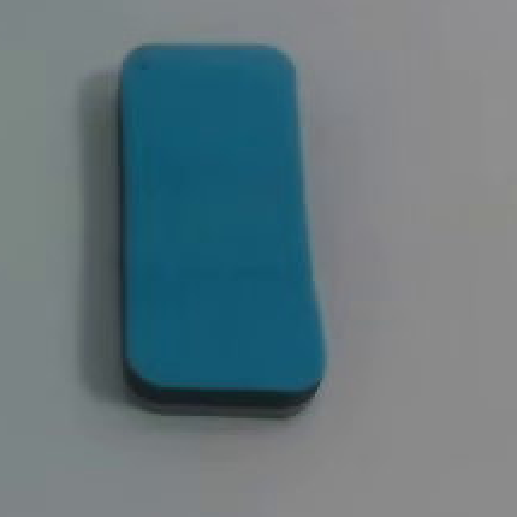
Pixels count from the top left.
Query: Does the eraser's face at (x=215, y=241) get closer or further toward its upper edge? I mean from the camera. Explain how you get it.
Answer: Normal (right, down, forward): (0.15, -0.38, -0.91)
Result: Further.
